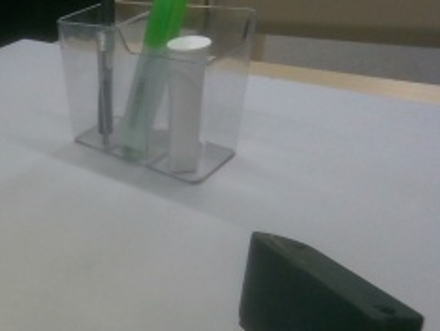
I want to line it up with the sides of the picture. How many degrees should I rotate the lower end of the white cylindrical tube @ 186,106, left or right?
Turn it 1° right
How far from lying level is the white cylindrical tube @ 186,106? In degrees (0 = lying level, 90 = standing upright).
87°
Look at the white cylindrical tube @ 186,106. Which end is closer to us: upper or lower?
Upper
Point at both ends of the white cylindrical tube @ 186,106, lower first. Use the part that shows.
185,172 and 187,36
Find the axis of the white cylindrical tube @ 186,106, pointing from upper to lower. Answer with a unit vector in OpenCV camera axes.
x=-0.04, y=0.85, z=0.53
